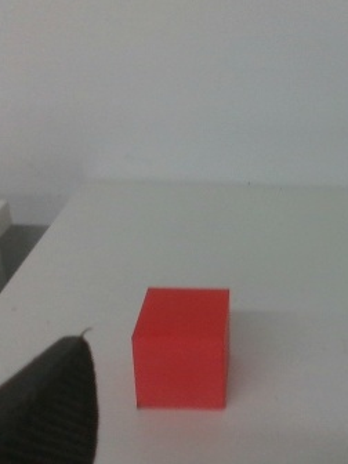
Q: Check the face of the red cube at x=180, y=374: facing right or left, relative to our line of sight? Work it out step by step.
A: Normal (right, down, forward): x=-0.15, y=0.53, z=-0.84
Result: left
